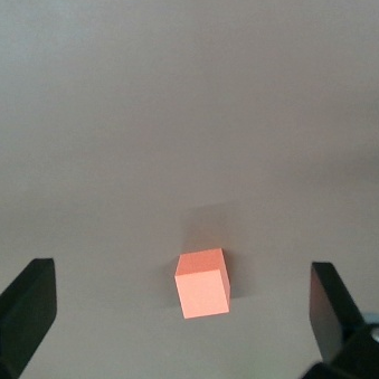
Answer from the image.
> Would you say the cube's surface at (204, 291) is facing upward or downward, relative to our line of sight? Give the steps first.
Normal (right, down, forward): x=-0.07, y=0.35, z=-0.93
Result: down
